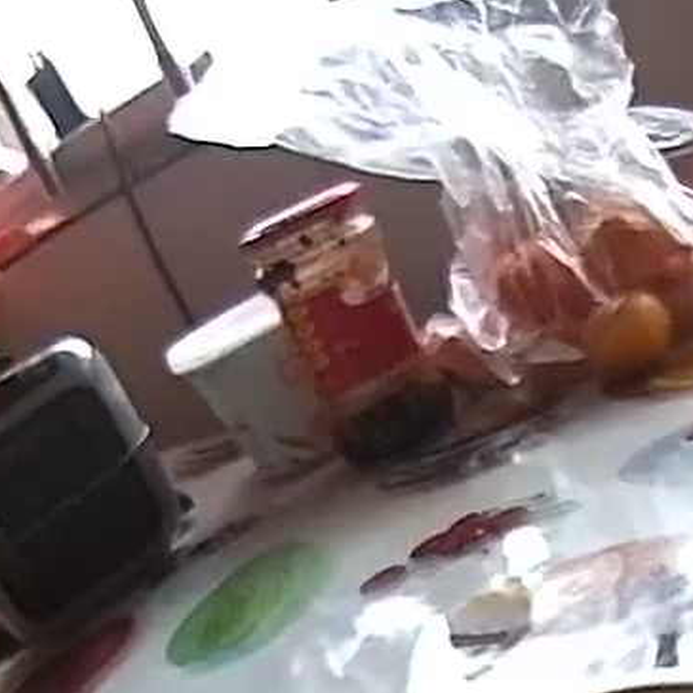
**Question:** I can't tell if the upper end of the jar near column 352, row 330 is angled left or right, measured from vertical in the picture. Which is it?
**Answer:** Left

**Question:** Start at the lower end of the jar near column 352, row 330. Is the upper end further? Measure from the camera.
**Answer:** No

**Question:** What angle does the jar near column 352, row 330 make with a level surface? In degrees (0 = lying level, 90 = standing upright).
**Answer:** 87 degrees

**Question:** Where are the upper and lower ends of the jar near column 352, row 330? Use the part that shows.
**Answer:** column 296, row 202 and column 411, row 458

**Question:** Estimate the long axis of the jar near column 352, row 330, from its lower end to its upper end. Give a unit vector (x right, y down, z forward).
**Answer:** [-0.42, -0.89, -0.18]

